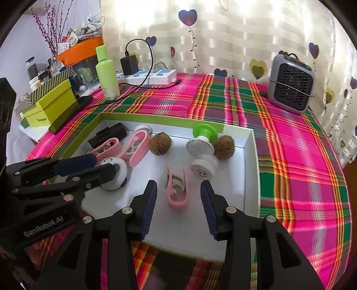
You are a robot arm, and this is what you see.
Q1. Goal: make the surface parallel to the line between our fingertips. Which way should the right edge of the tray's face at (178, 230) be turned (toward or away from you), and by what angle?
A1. Turn it away from me by 5 degrees

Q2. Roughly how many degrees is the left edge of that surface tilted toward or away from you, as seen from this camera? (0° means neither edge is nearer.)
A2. Away by 4 degrees

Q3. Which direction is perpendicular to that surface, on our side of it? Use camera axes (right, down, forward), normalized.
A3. (-0.07, -0.68, -0.73)

